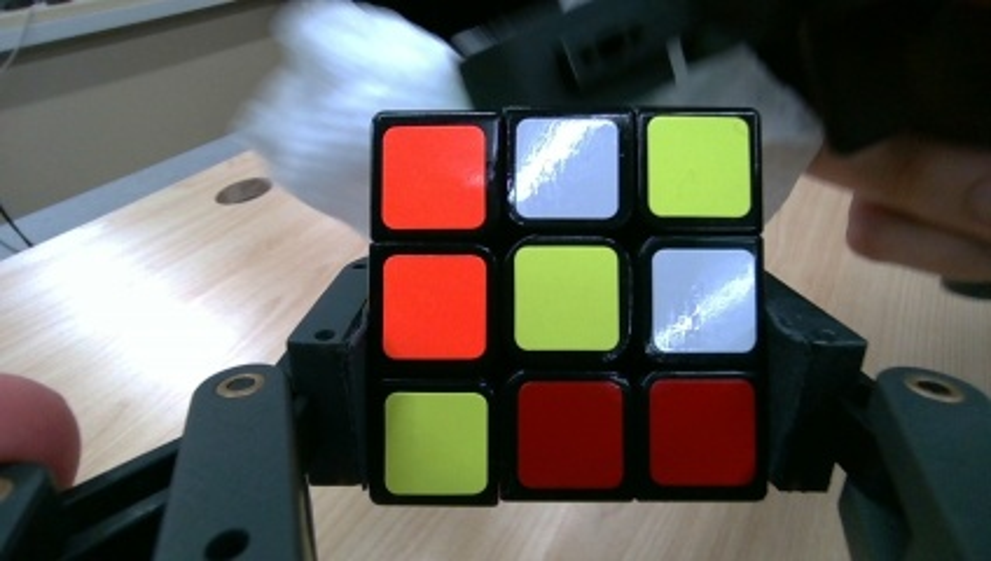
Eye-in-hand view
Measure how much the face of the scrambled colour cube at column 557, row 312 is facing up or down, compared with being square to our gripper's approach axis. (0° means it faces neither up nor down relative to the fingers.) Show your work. Normal (right, down, forward): (-0.03, -0.01, -1.00)
Fingers: (0.00, -0.30, 0.95)
Result: 18 deg up
